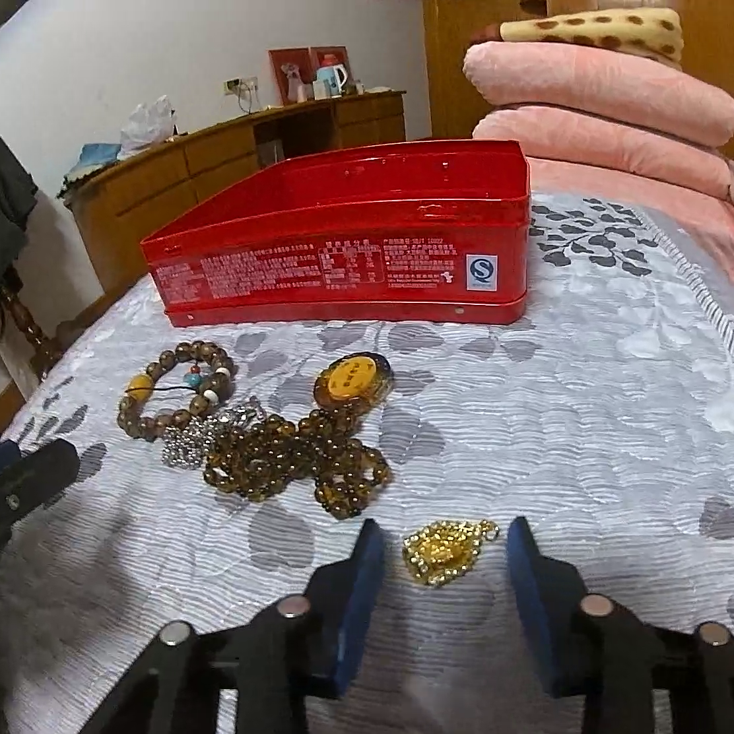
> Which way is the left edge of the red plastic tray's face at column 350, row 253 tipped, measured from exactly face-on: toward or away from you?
away from me
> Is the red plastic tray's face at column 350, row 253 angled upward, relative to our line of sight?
no
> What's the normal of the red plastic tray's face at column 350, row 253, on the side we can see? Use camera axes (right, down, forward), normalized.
x=-0.28, y=0.62, z=-0.74
